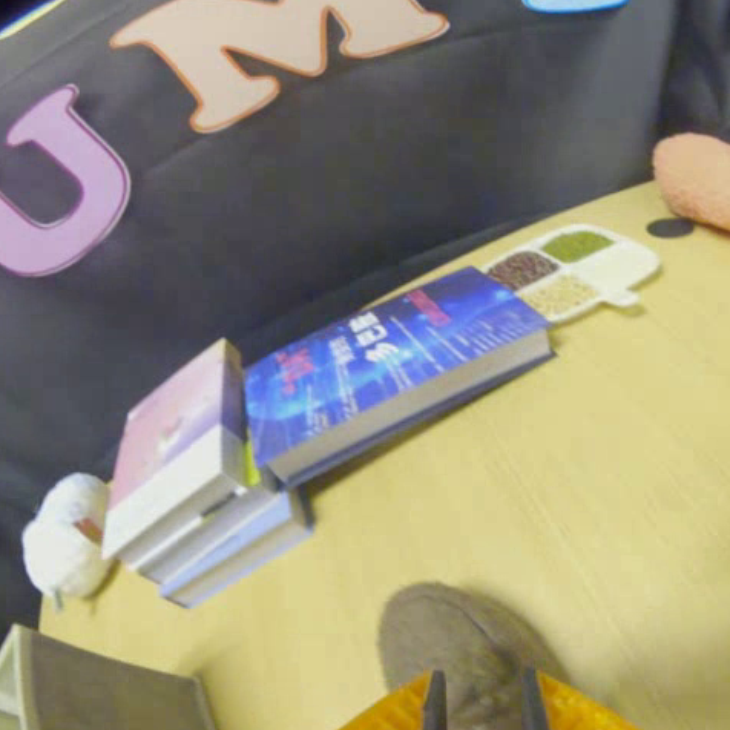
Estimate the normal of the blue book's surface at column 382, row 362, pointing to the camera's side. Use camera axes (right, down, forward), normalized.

x=-0.38, y=-0.77, z=-0.51

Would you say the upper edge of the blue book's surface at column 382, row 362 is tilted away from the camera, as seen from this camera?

Yes.

